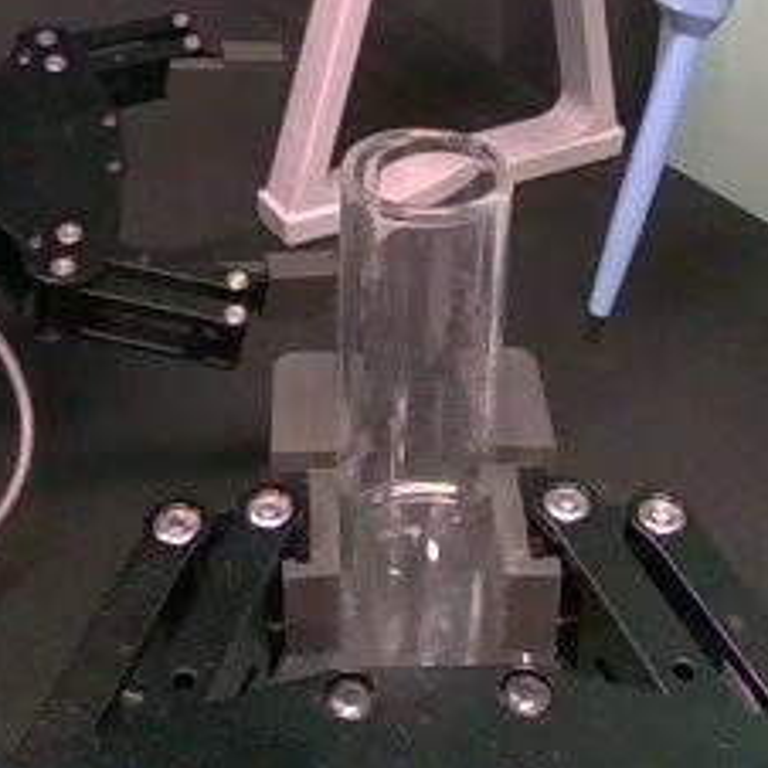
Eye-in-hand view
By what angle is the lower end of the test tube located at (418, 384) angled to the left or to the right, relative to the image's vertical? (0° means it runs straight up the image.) 1° right
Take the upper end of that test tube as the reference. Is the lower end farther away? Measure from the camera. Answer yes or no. yes
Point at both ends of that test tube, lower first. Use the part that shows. (421, 666) and (415, 130)
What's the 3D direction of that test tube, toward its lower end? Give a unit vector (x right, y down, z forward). (0.01, 0.87, 0.50)
